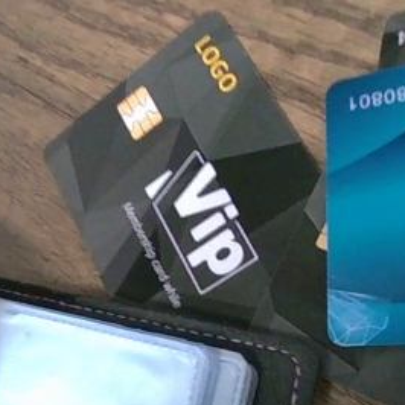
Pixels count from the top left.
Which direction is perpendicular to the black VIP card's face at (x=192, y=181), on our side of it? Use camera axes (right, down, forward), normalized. [-0.35, -0.30, -0.89]
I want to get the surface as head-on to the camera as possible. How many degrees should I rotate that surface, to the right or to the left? Turn it right by 23 degrees
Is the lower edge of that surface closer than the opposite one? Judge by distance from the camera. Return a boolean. True
